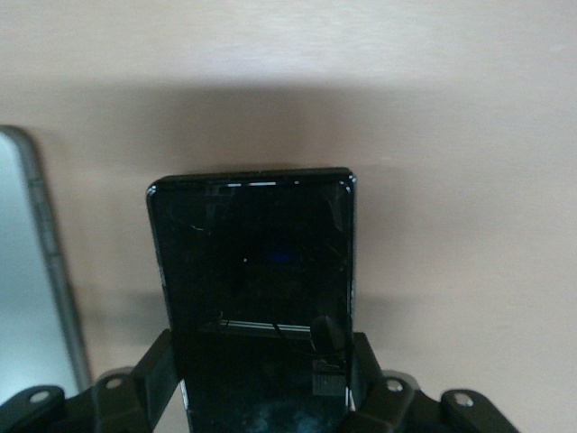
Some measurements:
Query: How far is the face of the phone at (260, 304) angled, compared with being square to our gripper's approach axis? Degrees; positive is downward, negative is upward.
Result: 11
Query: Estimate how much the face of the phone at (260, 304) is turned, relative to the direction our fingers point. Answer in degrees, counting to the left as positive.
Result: 4
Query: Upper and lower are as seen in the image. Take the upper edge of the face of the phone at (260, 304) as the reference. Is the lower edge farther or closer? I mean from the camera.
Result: farther
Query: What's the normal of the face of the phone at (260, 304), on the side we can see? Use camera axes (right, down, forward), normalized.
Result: (-0.07, 0.30, -0.95)
